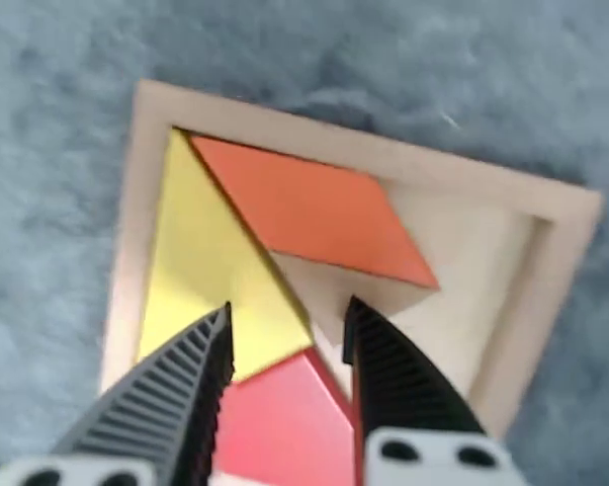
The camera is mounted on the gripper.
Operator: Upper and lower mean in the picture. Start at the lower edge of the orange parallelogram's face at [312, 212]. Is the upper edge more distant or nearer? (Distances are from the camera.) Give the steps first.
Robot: Normal (right, down, forward): x=-0.02, y=0.26, z=-0.97
Result: Nearer.
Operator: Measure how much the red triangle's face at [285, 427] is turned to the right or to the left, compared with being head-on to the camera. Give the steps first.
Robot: Normal (right, down, forward): x=-0.04, y=0.28, z=-0.96
Result: 6 degrees to the left.
